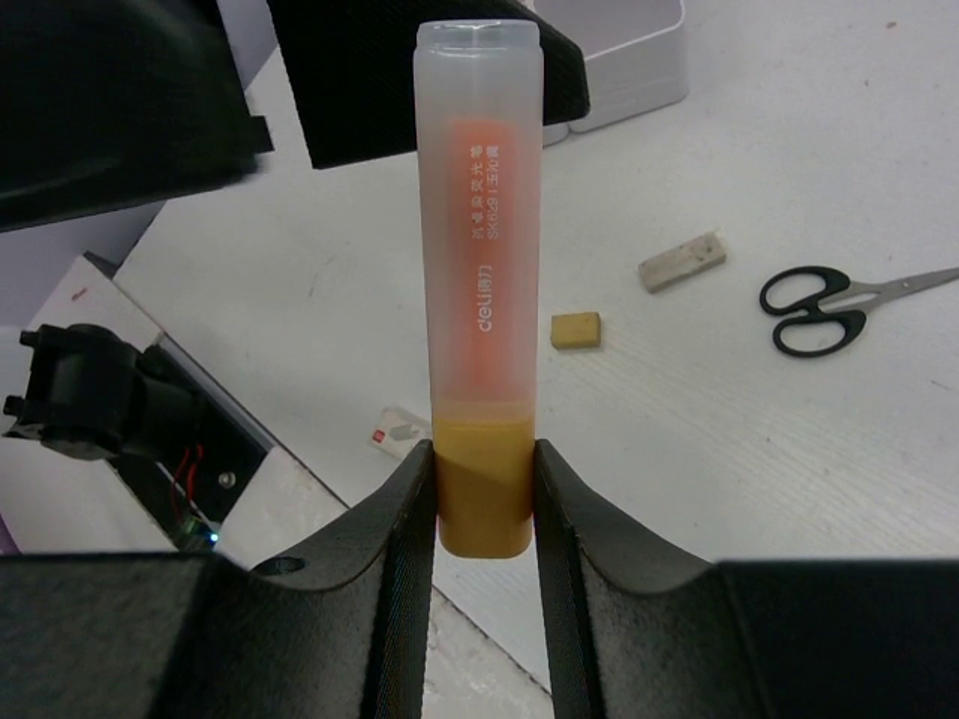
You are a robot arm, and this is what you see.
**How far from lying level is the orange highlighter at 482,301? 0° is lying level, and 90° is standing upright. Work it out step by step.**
Ends: upper 475,20; lower 489,558
Axis, lower to upper (right, down, forward): (-0.03, -0.93, -0.36)
Up: (-0.39, -0.32, -0.87)
Result: 38°

